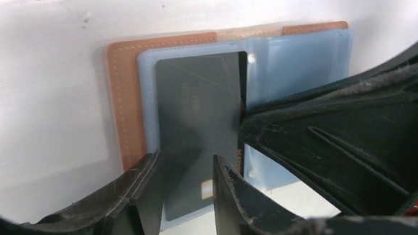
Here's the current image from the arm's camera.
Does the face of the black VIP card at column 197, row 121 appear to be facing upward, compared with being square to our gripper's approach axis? Yes
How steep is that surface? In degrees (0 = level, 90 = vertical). 2 degrees
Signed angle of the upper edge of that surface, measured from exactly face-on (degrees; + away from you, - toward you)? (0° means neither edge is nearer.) -19
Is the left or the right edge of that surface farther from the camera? Right
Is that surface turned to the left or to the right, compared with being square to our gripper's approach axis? Right
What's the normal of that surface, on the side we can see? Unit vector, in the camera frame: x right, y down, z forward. (0.50, 0.27, -0.82)
